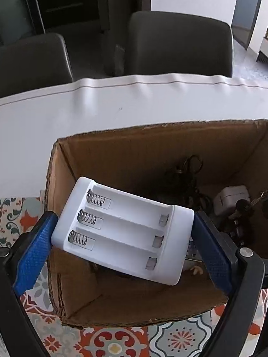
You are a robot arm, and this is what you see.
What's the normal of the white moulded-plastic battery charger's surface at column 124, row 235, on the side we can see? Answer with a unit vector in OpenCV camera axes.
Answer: (0.05, -0.47, -0.88)
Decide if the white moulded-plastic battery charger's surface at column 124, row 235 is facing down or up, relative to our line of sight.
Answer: up
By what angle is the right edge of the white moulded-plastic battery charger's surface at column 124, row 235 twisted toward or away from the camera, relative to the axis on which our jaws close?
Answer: 0°
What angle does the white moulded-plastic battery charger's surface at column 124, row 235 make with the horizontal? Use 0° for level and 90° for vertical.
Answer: 3°
